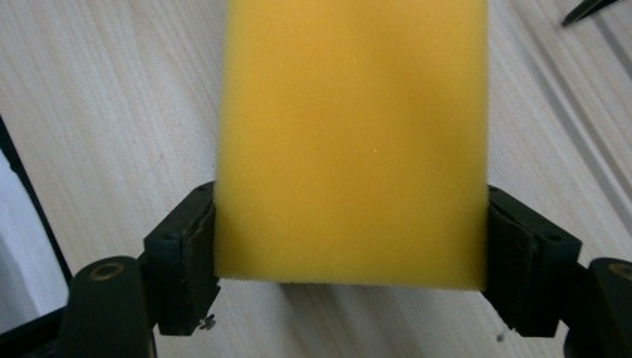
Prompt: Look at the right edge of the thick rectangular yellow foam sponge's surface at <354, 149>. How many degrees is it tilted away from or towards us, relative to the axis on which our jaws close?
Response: 3 deg towards

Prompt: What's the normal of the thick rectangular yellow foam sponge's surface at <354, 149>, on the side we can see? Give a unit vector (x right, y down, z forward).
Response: (-0.04, -0.03, -1.00)

